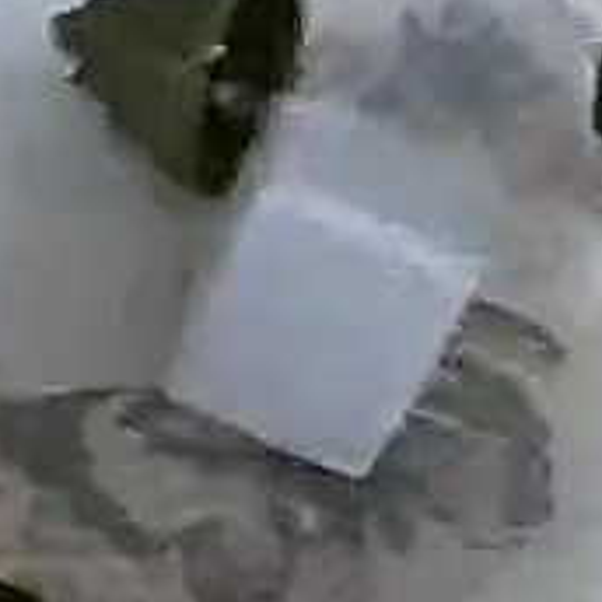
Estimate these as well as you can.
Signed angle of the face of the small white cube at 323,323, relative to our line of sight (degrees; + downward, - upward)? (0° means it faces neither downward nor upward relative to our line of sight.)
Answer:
38
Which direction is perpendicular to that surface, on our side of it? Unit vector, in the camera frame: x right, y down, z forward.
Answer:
(-0.21, 0.60, -0.77)
